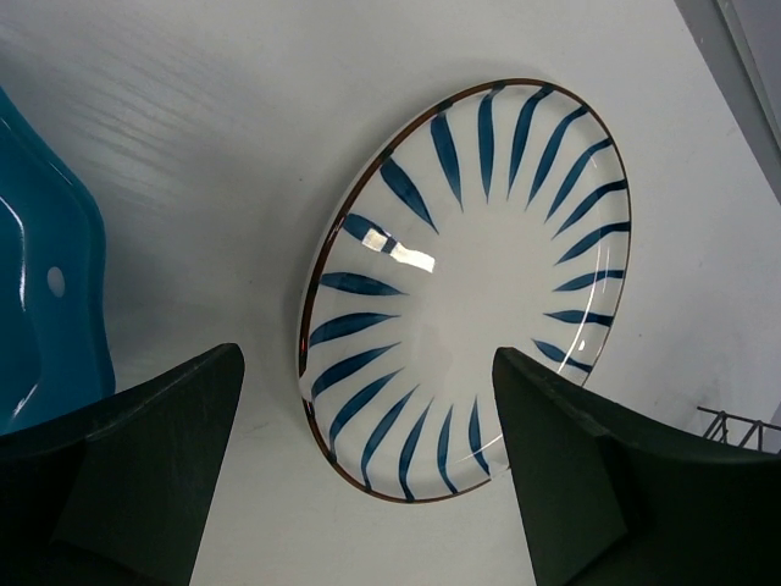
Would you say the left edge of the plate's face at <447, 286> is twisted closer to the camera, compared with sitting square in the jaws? yes
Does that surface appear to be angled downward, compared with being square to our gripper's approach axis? no
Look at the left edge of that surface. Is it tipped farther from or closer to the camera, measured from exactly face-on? closer to the camera
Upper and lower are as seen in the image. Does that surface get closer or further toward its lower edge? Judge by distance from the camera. further
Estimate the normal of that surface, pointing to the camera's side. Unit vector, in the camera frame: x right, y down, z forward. (0.56, 0.32, -0.77)
